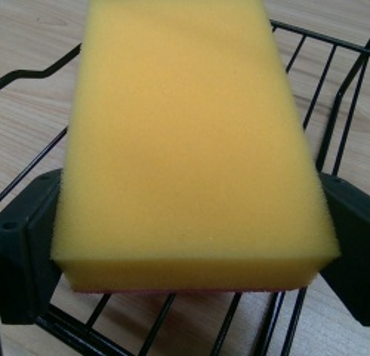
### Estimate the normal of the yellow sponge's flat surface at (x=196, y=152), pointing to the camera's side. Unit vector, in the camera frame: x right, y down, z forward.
(0.10, -0.48, -0.87)

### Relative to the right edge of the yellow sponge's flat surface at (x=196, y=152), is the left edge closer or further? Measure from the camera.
closer

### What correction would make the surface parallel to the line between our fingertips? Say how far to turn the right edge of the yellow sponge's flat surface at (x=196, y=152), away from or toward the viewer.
turn it 1 degree toward the viewer

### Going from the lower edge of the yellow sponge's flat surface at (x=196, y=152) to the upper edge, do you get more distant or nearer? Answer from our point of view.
more distant

